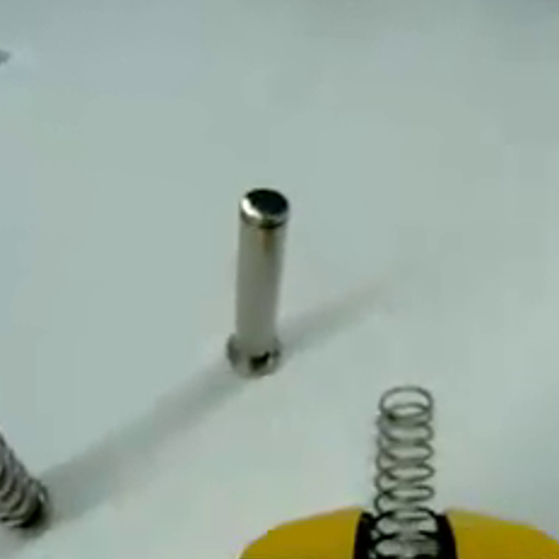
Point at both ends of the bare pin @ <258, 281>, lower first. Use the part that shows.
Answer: <253, 375> and <265, 188>
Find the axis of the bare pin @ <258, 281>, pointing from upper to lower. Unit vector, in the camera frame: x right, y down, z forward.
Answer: x=-0.07, y=0.69, z=0.72
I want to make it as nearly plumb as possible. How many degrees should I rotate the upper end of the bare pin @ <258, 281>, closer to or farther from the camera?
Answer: turn it 1 deg farther from the camera
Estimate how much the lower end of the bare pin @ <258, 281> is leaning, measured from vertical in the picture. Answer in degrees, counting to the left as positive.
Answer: 4
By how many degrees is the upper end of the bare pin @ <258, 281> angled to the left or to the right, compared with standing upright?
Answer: 1 deg left
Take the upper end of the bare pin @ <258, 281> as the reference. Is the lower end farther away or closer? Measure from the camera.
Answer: farther away
